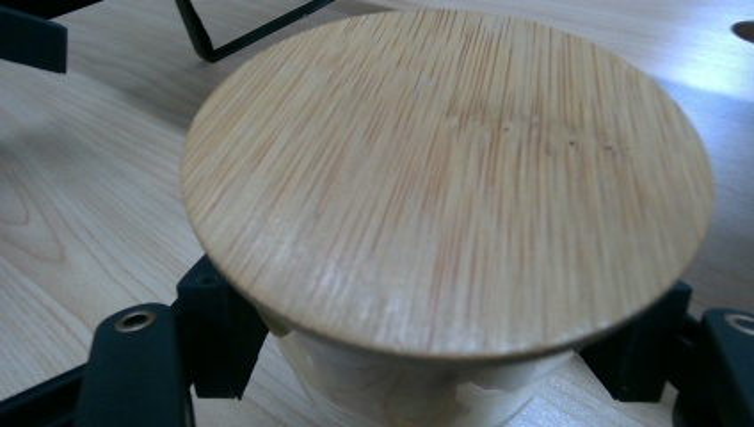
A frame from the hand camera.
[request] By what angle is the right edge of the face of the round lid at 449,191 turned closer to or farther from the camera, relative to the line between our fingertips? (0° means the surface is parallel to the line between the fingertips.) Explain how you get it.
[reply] Normal (right, down, forward): [-0.01, -0.62, -0.79]
Line between the fingertips: [1.00, 0.01, 0.01]
Result: Closer by 1 degree
